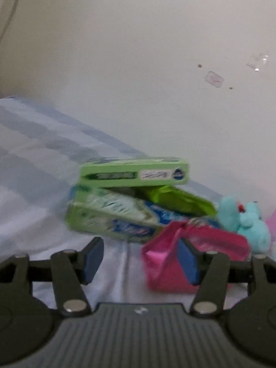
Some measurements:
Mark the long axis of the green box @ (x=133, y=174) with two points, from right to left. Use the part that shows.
(x=189, y=172) and (x=78, y=178)
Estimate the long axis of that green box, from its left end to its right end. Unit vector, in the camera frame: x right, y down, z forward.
x=1.00, y=-0.06, z=0.04
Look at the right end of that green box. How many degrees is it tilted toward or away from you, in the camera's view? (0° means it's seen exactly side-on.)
away by 2 degrees
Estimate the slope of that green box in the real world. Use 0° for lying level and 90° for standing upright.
23 degrees
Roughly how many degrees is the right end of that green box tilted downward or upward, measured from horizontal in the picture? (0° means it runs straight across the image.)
up by 3 degrees
